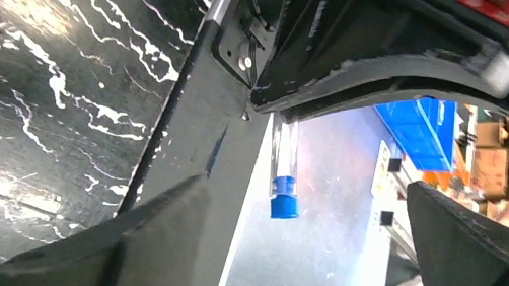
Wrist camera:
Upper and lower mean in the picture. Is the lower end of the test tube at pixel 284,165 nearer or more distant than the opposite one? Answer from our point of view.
nearer
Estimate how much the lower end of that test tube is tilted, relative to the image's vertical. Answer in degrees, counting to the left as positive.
1
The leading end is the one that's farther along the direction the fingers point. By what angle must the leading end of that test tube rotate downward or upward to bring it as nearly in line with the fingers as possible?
turn it down by 18 degrees
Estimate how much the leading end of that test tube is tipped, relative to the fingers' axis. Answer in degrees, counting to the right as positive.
-1
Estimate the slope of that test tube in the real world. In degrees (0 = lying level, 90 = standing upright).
10 degrees
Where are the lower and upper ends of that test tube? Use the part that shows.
283,218 and 285,114
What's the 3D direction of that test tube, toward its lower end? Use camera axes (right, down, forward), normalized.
[-0.04, 0.93, -0.35]
